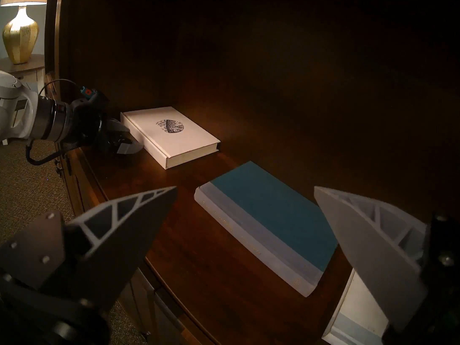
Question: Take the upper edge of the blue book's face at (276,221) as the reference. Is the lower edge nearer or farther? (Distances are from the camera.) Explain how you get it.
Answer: Normal (right, down, forward): [0.20, -0.77, -0.60]
Result: nearer

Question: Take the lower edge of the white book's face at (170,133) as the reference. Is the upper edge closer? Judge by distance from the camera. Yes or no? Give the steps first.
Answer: Normal (right, down, forward): [0.22, -0.77, -0.60]
Result: no

